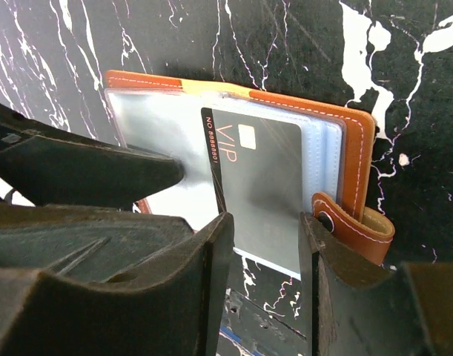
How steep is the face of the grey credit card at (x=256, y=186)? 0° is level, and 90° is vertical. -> 6 degrees
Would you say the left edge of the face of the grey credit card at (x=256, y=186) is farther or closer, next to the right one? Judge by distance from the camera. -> farther
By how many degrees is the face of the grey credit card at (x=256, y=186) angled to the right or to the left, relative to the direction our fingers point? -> to the left by 33 degrees
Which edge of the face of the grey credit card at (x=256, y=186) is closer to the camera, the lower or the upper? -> the upper edge
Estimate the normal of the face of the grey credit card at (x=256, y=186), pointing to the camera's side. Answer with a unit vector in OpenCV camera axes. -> [-0.63, 0.47, -0.62]
